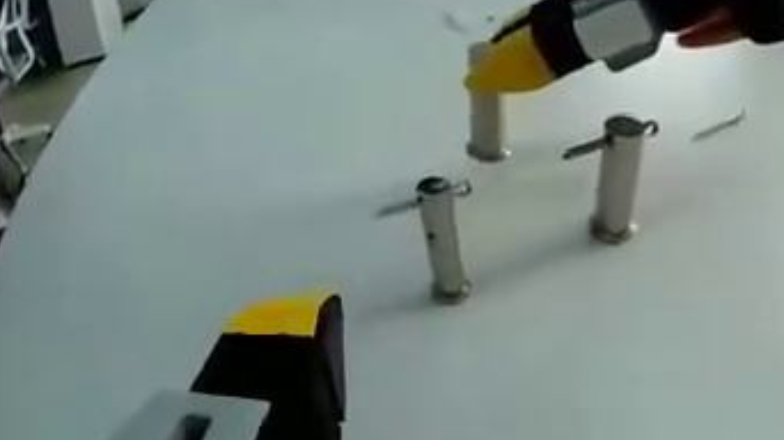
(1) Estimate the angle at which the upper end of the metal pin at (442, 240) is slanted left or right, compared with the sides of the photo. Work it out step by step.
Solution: Ends: upper (432, 177); lower (454, 303)
Result: left by 10 deg
